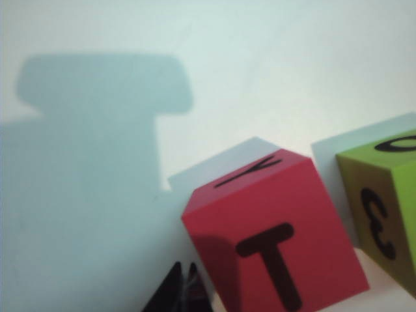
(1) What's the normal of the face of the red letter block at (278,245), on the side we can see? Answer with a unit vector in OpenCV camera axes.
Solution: [-0.05, 0.07, -1.00]
